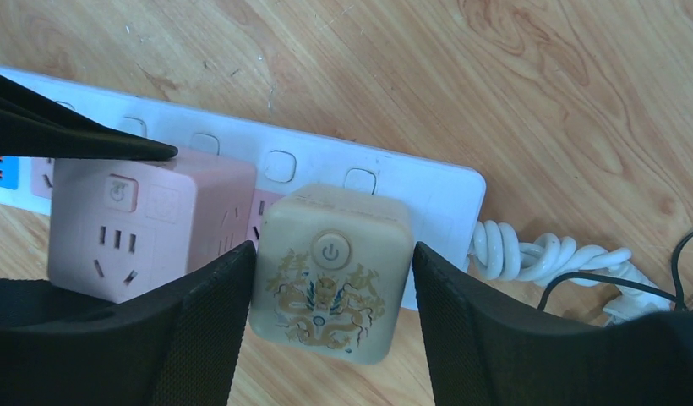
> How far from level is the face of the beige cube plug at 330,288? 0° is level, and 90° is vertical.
3°.
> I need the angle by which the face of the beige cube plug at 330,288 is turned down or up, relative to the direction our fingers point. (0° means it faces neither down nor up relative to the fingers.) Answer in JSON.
{"direction": "up", "degrees": 41}
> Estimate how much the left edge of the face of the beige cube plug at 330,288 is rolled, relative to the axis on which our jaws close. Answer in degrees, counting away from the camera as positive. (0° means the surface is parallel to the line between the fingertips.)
5
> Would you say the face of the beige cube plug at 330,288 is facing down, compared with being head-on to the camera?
Yes.
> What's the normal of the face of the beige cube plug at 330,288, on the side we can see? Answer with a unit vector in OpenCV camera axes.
(-0.10, 0.15, -0.98)
